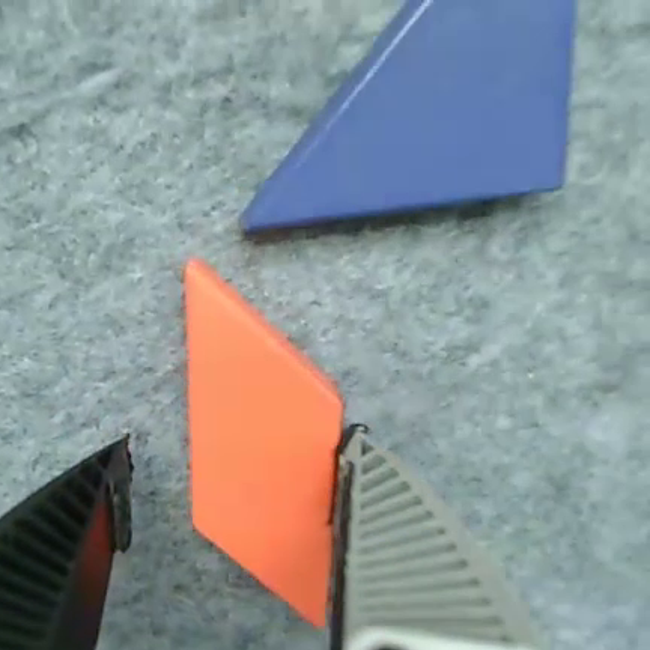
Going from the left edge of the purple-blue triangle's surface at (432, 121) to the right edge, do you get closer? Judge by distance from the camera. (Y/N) N
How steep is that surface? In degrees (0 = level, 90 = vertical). 0 deg
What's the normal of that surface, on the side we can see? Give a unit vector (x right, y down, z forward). x=0.18, y=0.32, z=-0.93
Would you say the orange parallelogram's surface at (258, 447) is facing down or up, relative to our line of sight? Down
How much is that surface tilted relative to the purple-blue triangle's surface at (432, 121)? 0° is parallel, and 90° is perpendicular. 2 deg
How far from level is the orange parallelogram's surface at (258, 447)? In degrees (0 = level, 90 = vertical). 2 deg
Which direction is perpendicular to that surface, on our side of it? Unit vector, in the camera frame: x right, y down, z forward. x=0.14, y=0.33, z=-0.93
